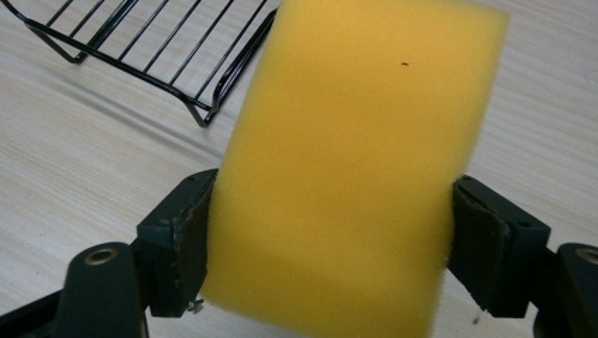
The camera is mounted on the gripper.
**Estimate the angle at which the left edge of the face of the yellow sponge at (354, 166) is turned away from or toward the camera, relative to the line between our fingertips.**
1 degree away from the camera.

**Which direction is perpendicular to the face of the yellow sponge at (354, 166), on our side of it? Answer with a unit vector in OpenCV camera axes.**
x=-0.01, y=-0.10, z=-1.00

